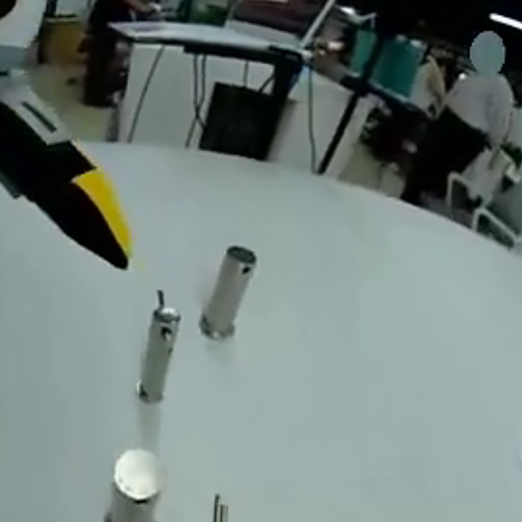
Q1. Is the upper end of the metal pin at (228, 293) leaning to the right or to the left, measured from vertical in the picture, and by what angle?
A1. 20° right.

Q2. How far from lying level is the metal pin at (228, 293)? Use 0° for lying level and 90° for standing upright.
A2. 88°.

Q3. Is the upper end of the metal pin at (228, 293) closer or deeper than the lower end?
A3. Closer.

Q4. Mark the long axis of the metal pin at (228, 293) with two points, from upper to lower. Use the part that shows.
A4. (244, 248) and (211, 338)

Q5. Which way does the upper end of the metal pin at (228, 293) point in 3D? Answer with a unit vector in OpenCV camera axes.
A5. x=0.32, y=-0.80, z=-0.50

